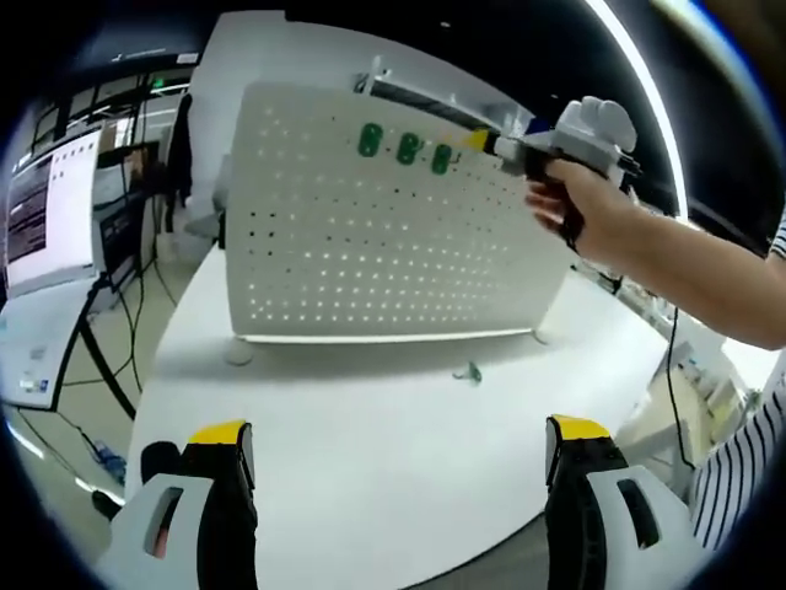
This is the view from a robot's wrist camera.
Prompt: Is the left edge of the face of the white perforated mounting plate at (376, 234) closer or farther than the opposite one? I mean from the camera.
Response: closer

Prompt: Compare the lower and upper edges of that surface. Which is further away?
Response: lower

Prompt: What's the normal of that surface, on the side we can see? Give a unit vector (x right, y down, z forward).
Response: (0.32, 0.52, -0.79)

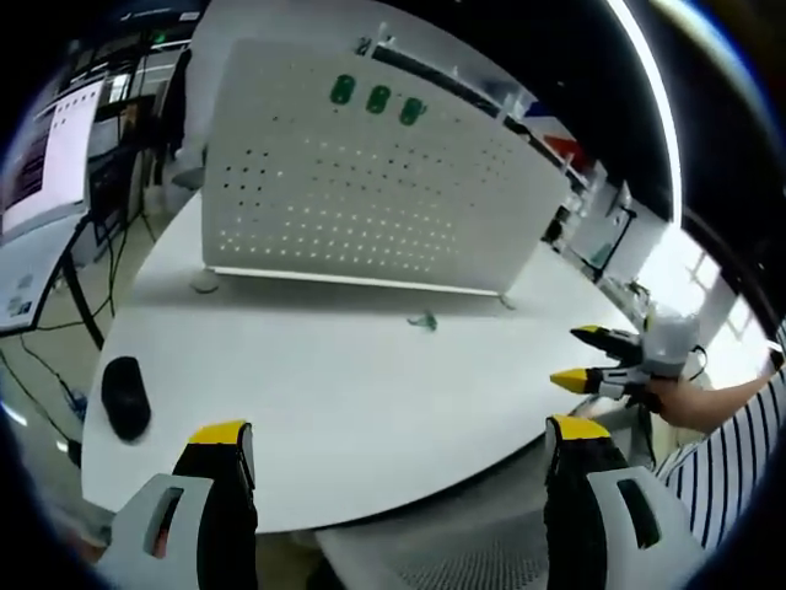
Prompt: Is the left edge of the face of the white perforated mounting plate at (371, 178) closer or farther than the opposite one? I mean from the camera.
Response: closer

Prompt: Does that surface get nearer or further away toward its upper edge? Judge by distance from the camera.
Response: nearer

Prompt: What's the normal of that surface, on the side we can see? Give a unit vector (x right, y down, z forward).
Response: (0.32, 0.64, -0.70)

